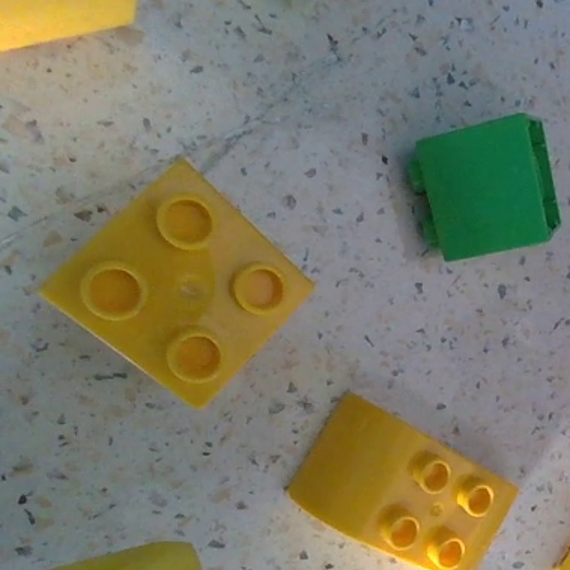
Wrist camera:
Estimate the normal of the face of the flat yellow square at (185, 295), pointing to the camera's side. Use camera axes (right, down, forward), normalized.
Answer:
x=0.26, y=0.03, z=-0.96
